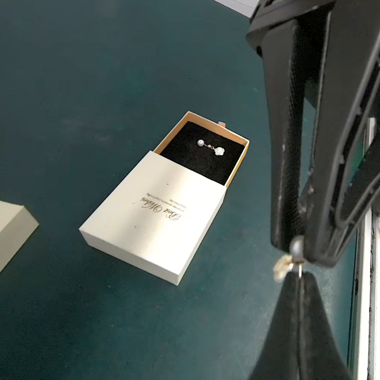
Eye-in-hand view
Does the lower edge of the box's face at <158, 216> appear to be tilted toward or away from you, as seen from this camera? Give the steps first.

Normal (right, down, forward): [0.02, -0.49, -0.87]
Result: Toward me.

